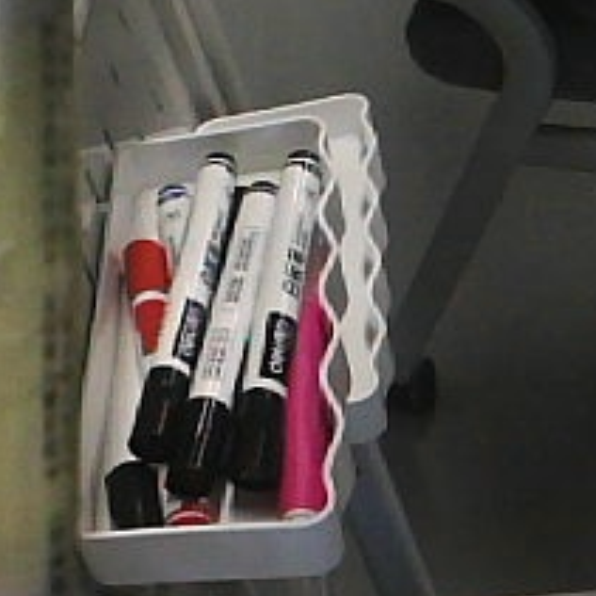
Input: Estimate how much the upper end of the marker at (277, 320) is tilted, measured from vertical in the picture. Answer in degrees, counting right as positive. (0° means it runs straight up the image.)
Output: 11
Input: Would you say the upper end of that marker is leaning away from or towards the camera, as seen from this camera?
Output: Away from the camera.
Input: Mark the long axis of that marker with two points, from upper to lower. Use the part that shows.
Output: (308, 151) and (246, 488)
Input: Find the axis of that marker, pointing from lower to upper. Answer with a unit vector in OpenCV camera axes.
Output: x=0.13, y=-0.76, z=0.64
